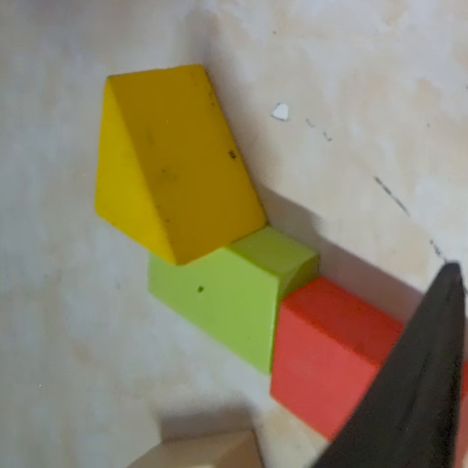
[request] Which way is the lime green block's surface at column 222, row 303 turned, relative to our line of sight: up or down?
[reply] Down
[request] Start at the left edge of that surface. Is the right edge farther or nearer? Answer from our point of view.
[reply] Nearer
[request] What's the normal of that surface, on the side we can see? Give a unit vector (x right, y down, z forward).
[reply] [-0.79, 0.31, -0.52]
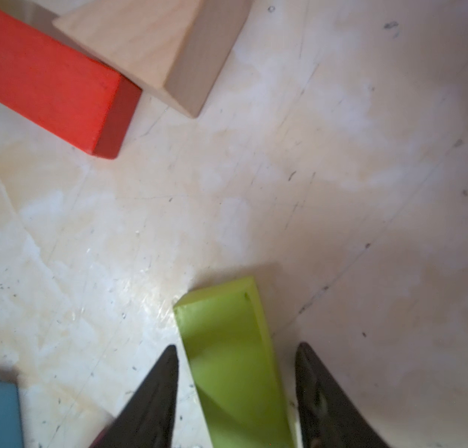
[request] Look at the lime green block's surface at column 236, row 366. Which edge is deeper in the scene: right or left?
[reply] Left
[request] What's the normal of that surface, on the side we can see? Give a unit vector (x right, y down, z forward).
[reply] [-0.18, 0.10, -0.98]
